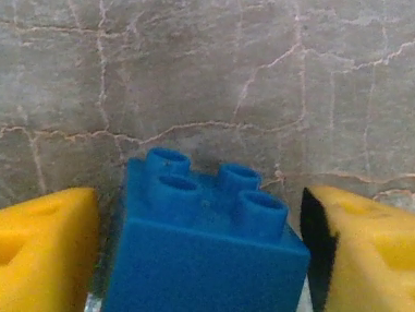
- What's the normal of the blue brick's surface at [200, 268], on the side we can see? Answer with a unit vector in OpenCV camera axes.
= [0.17, 0.30, -0.94]
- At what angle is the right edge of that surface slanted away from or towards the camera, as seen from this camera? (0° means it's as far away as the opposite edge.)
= Away from the camera by 10 degrees
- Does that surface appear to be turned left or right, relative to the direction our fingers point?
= Right
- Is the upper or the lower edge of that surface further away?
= The lower edge
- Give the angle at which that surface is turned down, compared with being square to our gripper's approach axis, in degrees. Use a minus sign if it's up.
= -22
